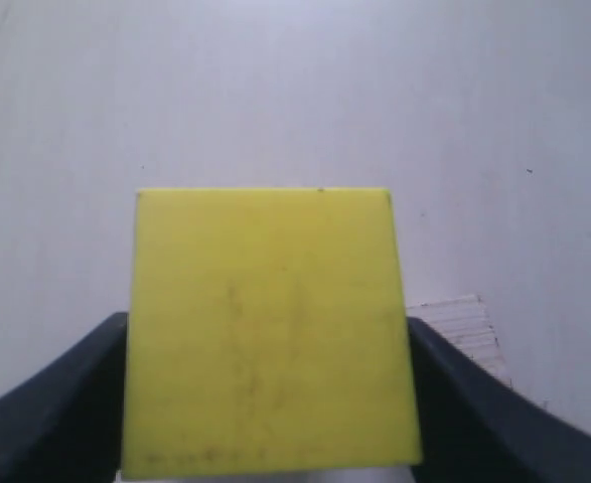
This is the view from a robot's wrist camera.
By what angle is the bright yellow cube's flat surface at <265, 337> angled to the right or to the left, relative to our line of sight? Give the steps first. Normal (right, down, forward): [0.16, -0.24, -0.96]
Result: 6° to the right
